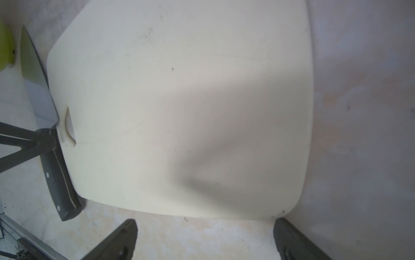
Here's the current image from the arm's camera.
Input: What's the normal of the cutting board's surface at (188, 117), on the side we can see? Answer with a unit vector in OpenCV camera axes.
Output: x=-0.41, y=0.14, z=-0.90
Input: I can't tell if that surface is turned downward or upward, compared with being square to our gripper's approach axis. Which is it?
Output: upward
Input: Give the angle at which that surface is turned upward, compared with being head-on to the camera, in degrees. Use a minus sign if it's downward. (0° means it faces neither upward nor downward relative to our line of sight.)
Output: -5
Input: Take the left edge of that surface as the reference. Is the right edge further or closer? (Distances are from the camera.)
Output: closer
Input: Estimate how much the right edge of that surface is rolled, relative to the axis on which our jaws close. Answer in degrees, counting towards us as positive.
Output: 25
